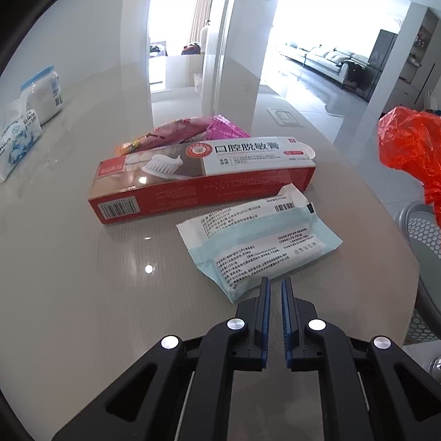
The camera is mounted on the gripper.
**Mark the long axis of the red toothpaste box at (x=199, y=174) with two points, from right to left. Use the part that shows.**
(x=315, y=161) and (x=88, y=200)

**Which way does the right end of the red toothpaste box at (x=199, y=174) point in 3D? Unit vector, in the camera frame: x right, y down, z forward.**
(0.97, -0.19, 0.13)

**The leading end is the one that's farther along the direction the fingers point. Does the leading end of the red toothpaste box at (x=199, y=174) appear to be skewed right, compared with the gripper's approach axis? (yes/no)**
yes

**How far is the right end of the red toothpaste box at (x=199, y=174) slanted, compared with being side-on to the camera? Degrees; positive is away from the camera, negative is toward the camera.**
6

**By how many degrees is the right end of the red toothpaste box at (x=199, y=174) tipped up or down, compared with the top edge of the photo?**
10 degrees up

